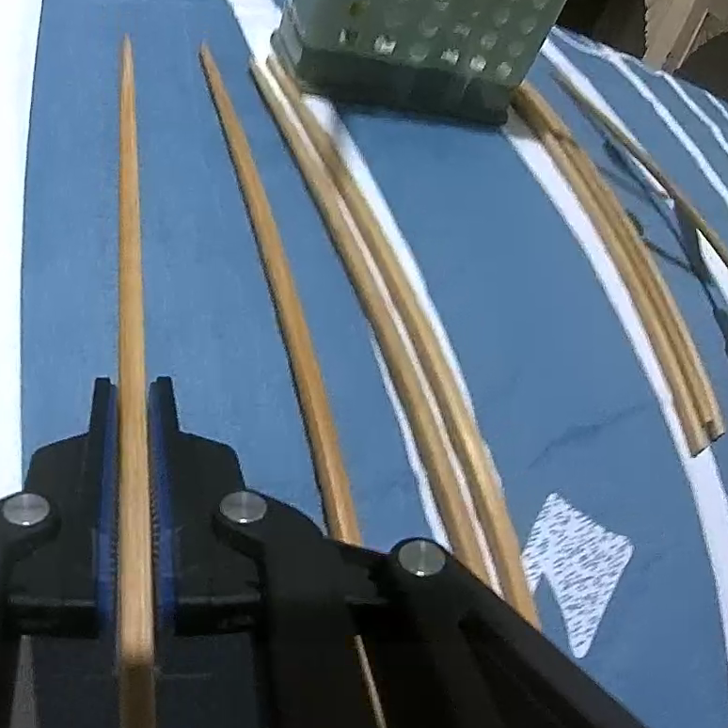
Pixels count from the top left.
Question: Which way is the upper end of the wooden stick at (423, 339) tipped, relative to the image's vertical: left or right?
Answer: left

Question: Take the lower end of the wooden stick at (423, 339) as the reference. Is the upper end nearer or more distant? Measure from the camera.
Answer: more distant

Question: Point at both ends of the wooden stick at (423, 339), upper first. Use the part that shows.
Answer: (274, 64) and (527, 629)

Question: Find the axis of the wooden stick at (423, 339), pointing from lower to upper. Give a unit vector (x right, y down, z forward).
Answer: x=-0.35, y=-0.86, z=0.37

